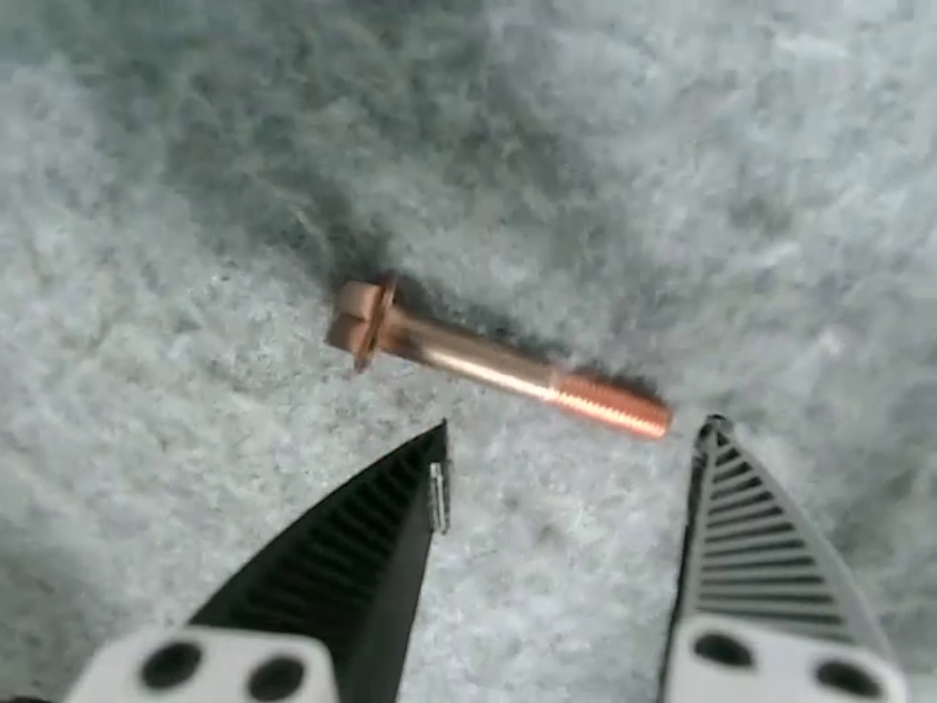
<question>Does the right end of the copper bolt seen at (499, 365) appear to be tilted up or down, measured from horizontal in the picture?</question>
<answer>Down.</answer>
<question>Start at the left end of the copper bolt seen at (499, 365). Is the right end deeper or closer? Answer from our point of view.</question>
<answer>Deeper.</answer>
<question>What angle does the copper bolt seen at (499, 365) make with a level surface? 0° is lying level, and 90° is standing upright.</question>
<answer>4 degrees.</answer>
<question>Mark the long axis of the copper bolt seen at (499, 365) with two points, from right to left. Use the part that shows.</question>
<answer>(669, 425) and (333, 307)</answer>
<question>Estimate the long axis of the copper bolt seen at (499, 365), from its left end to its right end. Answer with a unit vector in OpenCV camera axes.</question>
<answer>(0.91, 0.32, 0.25)</answer>
